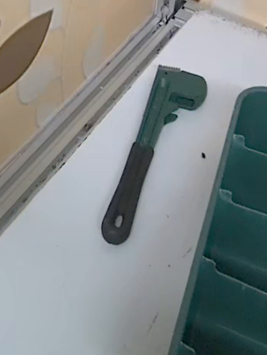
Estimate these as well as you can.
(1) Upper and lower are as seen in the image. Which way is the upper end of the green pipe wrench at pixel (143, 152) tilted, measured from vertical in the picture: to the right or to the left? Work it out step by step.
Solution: Ends: upper (180, 66); lower (105, 242)
Result: Right
